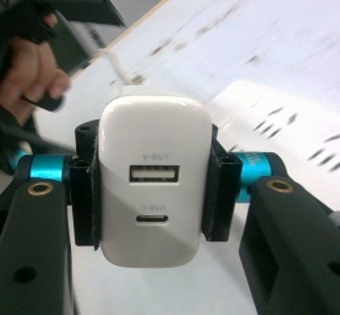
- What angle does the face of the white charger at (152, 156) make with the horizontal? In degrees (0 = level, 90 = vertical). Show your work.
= Normal (right, down, forward): [0.14, 0.28, -0.95]
Up: [-0.44, -0.60, -0.67]
Result: 66°
